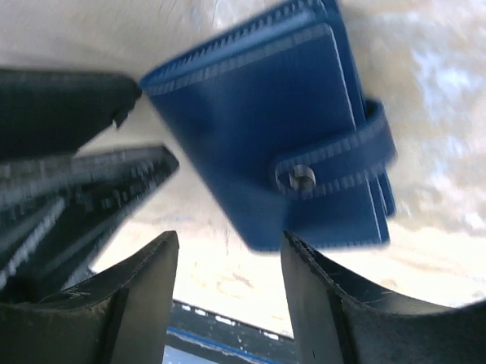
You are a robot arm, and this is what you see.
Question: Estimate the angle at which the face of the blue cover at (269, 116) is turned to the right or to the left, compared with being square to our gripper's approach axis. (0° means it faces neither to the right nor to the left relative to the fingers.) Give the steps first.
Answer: Normal (right, down, forward): x=-0.25, y=0.64, z=-0.72
Fingers: x=-0.02, y=-0.73, z=0.68
Result: 16 deg to the left

